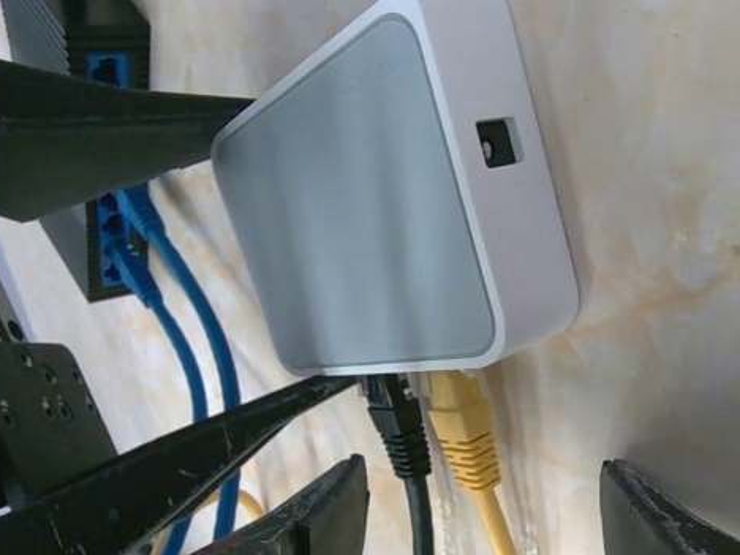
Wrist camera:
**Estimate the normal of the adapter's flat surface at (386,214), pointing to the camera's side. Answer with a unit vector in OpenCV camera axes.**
x=-0.81, y=0.25, z=-0.54

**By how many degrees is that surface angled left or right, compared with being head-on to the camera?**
54° left

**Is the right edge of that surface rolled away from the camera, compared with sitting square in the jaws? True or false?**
false

